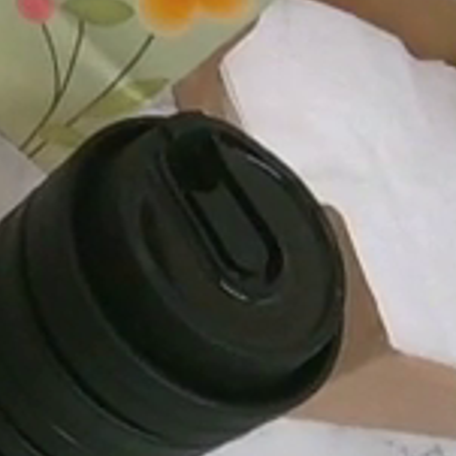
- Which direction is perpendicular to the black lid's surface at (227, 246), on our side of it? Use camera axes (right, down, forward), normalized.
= (0.61, -0.44, -0.65)
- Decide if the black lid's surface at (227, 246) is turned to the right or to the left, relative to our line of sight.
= Right
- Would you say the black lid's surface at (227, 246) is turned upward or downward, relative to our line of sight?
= Up
